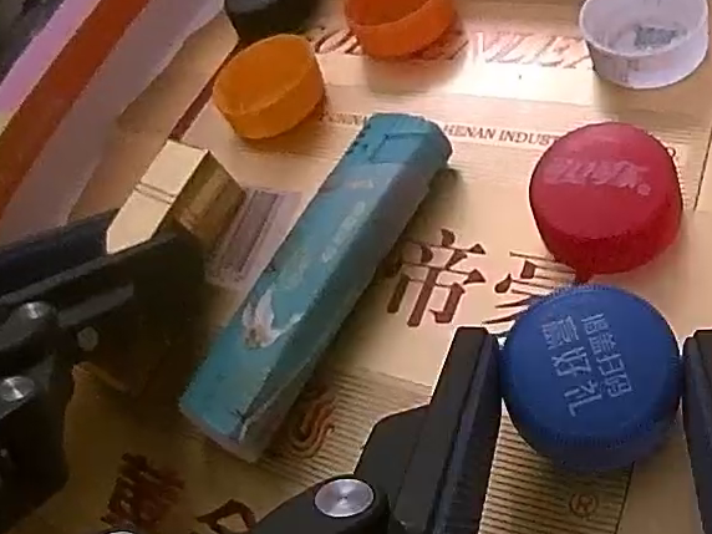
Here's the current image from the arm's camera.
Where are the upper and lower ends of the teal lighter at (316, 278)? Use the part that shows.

(425, 117) and (214, 441)

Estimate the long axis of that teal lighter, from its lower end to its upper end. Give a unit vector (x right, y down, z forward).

(0.54, -0.81, 0.22)

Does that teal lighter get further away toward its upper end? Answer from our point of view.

yes

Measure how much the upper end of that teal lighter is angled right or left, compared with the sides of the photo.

right by 33 degrees

